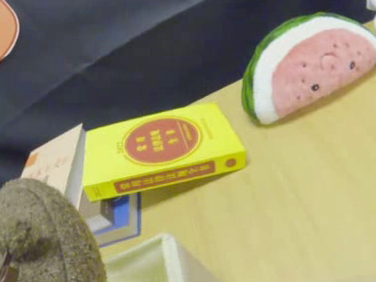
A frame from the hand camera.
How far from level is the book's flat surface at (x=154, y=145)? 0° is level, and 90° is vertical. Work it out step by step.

Normal (right, down, forward): [-0.13, -0.77, -0.63]
Up: [-0.43, -0.72, -0.54]
Result: 18 deg

